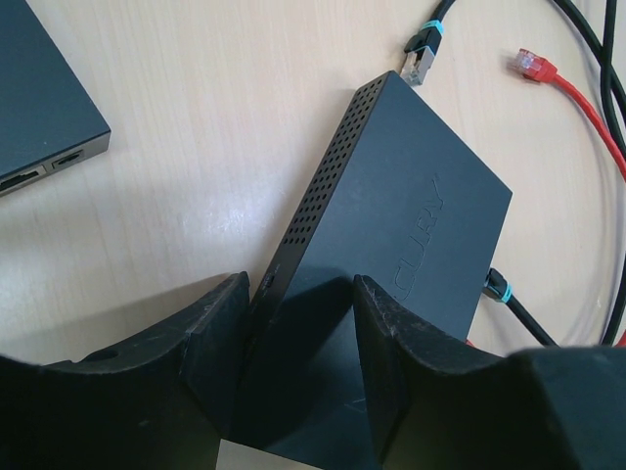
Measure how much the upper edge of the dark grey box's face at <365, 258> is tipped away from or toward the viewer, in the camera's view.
1 degree away from the viewer

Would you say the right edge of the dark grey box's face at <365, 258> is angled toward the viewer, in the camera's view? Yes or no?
No

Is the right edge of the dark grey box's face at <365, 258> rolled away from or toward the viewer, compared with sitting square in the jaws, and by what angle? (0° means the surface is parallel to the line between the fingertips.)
30 degrees away from the viewer

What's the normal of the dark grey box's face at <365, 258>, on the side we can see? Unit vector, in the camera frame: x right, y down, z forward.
(0.49, -0.07, -0.87)

